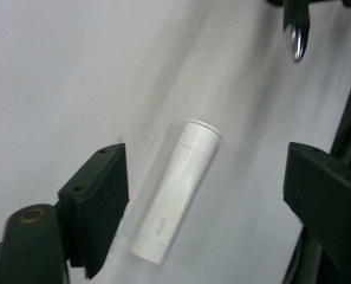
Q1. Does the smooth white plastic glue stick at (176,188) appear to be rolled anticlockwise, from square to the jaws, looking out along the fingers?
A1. No.

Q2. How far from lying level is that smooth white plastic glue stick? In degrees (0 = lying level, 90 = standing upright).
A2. 4°.

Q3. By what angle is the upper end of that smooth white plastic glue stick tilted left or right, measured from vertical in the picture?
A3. 25° right.

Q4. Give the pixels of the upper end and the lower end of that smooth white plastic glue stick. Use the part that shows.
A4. (206,124) and (144,258)

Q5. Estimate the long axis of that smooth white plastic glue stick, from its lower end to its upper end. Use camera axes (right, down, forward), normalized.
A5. [0.43, -0.89, 0.14]

